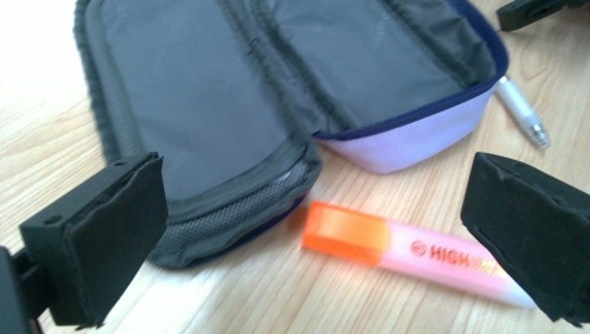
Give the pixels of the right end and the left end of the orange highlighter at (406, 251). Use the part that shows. (537, 289) and (306, 222)
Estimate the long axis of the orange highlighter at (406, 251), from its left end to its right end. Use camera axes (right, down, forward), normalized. (0.96, 0.27, -0.05)
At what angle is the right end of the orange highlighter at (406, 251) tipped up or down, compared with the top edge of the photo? 16° down
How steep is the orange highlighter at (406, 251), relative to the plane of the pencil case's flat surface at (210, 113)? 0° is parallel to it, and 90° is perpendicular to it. 8°
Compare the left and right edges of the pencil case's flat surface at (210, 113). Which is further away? the left edge
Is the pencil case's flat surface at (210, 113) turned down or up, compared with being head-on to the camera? up
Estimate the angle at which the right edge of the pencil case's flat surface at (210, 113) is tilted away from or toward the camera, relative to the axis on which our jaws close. 5° toward the camera
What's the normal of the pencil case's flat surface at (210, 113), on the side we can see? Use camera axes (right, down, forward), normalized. (-0.10, -0.36, -0.93)
